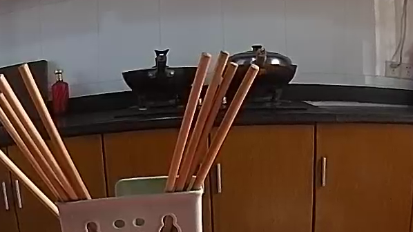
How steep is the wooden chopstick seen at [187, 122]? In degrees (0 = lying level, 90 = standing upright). 61°
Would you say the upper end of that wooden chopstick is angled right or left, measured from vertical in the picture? Right
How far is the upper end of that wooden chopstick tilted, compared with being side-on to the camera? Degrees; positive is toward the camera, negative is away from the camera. 29
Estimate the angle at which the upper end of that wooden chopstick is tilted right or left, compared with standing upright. Right by 16°
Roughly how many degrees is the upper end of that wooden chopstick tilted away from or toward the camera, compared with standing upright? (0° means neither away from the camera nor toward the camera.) Toward by 25°
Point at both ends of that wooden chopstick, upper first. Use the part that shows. [206, 53] and [168, 192]
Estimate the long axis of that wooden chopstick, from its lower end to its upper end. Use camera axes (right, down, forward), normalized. [0.25, -0.86, -0.45]
